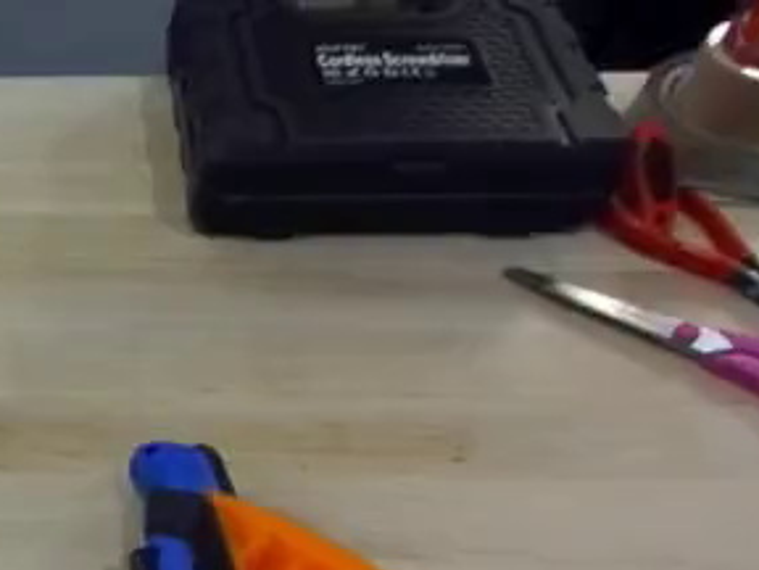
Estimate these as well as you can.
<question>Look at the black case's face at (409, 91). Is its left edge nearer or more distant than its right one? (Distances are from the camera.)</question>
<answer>Nearer</answer>
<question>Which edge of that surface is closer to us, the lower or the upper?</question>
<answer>Lower</answer>
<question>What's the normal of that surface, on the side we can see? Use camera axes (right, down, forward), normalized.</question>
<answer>[0.28, -0.65, -0.70]</answer>
